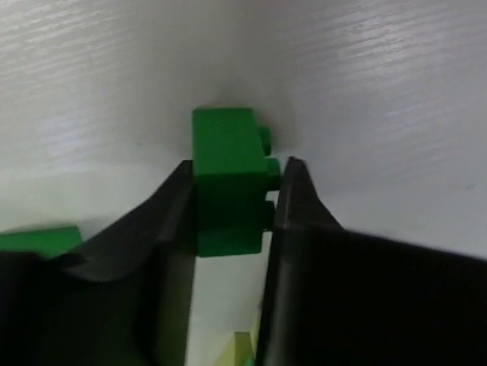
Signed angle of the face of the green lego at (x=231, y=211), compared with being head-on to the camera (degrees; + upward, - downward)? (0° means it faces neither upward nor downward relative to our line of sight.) -40
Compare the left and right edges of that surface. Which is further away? right
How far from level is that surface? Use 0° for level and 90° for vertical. 3 degrees
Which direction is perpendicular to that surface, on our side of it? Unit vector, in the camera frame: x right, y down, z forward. x=0.14, y=0.59, z=-0.79
